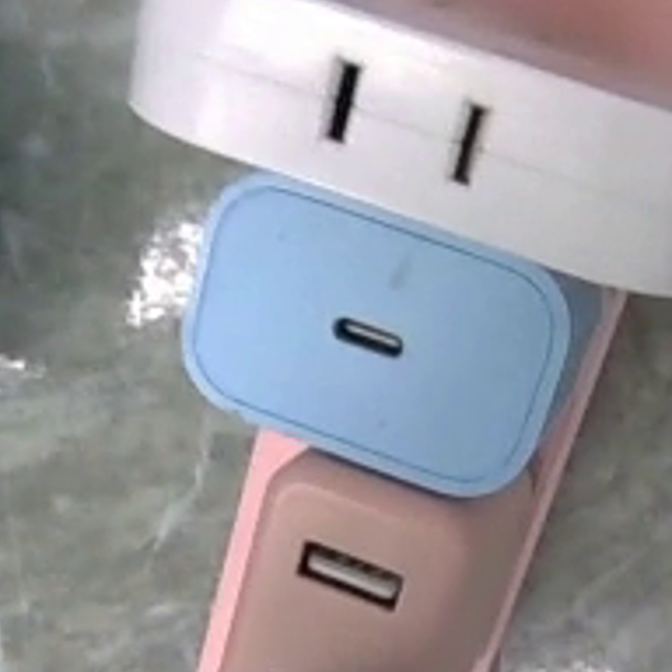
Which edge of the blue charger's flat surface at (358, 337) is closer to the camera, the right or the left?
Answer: Right
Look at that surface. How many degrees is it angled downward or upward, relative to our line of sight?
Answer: 7 degrees down
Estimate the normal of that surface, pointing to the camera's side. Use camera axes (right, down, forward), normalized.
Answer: x=-0.33, y=0.12, z=-0.94
